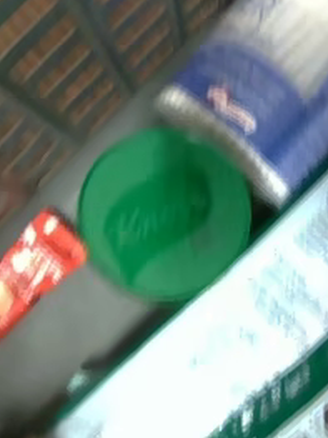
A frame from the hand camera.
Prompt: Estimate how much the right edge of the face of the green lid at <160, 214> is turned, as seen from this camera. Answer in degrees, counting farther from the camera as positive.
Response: -1

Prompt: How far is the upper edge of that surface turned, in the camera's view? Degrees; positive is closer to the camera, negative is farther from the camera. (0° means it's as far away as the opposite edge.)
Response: 8

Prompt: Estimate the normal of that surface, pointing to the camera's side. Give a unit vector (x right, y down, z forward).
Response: (-0.02, 0.14, -0.99)

